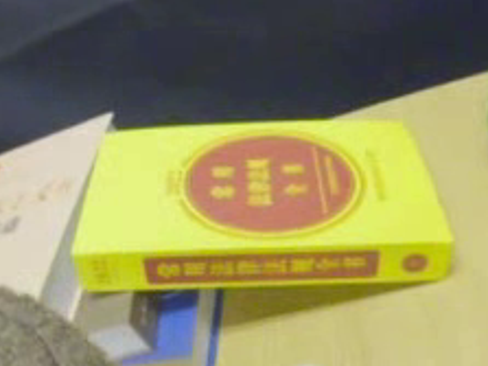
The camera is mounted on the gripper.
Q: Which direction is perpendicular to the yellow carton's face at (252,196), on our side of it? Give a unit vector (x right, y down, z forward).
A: x=-0.05, y=-0.78, z=-0.62
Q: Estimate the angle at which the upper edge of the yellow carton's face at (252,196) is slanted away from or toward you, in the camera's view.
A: 51 degrees away from me.
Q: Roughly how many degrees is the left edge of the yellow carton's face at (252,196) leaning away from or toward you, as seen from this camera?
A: 3 degrees away from me.
